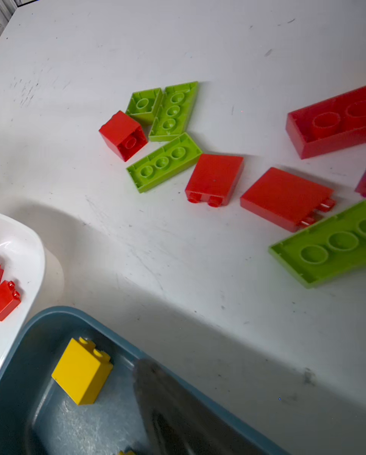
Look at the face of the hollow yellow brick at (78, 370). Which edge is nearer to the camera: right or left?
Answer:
Right.
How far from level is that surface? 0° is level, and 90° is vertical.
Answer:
2 deg.
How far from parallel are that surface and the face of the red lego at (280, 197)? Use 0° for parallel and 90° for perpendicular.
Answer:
1 deg.
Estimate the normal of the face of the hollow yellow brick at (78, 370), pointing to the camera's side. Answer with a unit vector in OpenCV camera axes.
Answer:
(-0.11, -0.39, -0.91)
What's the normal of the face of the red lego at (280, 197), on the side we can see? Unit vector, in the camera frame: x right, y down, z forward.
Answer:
(-0.12, -0.39, -0.91)
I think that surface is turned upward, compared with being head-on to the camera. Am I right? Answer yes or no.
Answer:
Yes.
